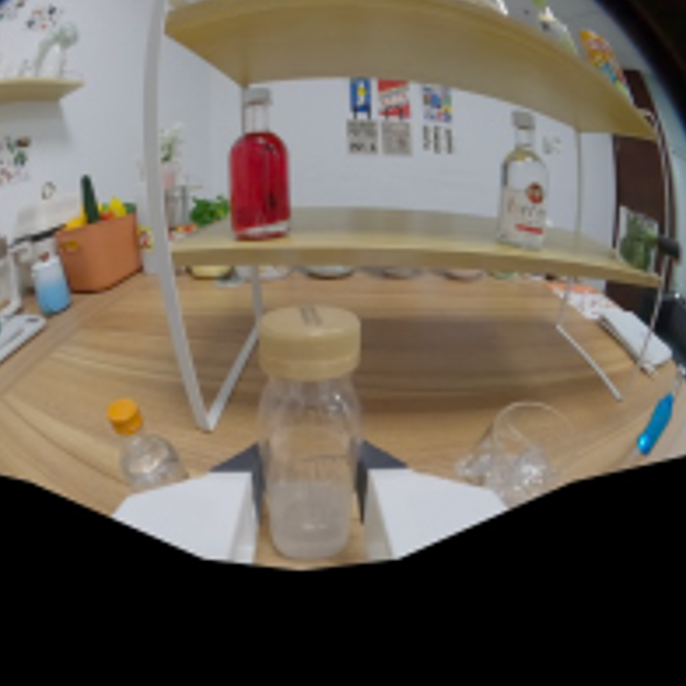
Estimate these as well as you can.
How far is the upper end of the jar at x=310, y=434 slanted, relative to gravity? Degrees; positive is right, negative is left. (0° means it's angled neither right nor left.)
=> 2
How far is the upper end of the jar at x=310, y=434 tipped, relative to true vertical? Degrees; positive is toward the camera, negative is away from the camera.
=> -18
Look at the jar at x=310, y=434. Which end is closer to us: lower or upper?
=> Upper.
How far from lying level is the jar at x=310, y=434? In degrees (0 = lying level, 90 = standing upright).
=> 72 degrees.
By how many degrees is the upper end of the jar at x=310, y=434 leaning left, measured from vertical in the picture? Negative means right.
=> -1
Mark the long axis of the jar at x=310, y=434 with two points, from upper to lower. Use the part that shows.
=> x=312, y=306 and x=307, y=558
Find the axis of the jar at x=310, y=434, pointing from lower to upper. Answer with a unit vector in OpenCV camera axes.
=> [0.03, -0.97, -0.23]
